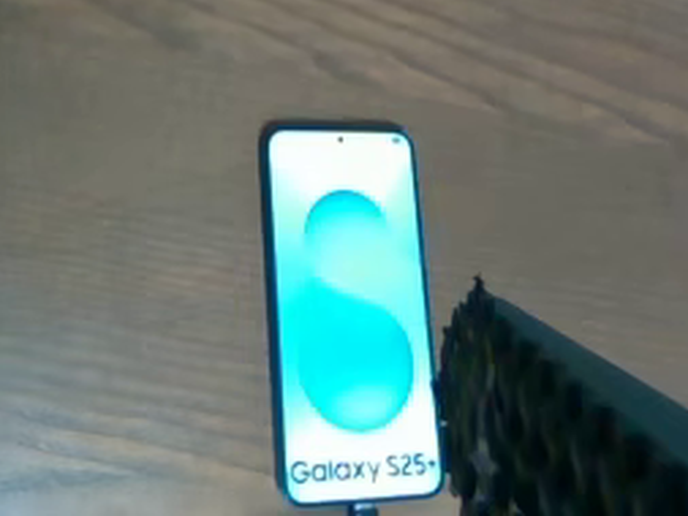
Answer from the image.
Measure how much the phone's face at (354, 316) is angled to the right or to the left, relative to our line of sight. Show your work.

Normal (right, down, forward): x=0.48, y=-0.03, z=-0.88
Result: right by 29°

